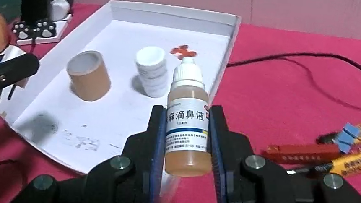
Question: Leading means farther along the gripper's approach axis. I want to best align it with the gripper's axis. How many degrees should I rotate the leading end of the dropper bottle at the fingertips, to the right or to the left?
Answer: 0°

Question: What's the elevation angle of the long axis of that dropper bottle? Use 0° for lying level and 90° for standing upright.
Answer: 0°

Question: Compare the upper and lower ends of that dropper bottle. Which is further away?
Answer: The upper end

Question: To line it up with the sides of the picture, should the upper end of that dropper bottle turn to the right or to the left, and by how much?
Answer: 0°

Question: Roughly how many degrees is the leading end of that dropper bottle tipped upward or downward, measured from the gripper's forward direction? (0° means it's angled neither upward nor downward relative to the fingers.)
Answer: Upward by 23°

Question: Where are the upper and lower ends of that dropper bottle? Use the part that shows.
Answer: x=187, y=57 and x=186, y=176

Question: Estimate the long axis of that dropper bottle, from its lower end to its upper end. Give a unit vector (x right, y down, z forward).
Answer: (0.02, -0.77, 0.64)

